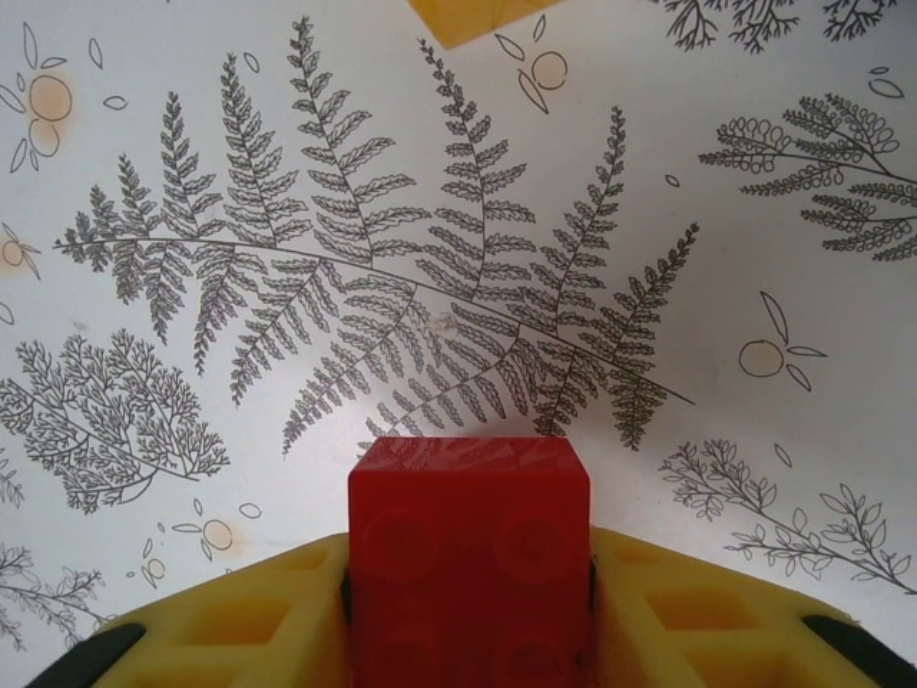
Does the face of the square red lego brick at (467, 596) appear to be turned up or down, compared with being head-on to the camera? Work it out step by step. Normal (right, down, forward): (-0.05, 0.07, -1.00)
Result: down
